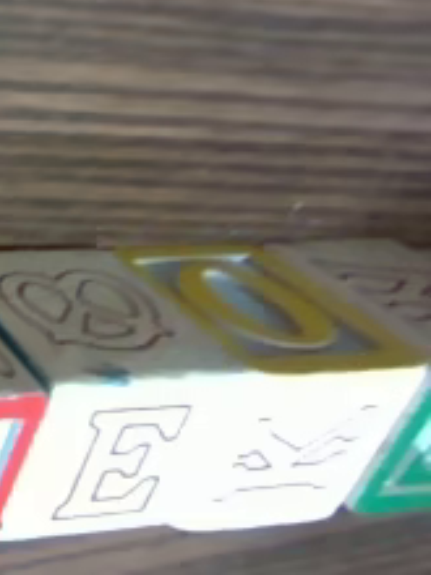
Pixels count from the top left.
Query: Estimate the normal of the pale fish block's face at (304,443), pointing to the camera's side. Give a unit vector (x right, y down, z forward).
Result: (0.63, 0.55, -0.54)
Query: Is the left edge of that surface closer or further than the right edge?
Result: Closer
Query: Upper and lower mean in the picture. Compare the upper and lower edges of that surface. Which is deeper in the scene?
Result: Lower
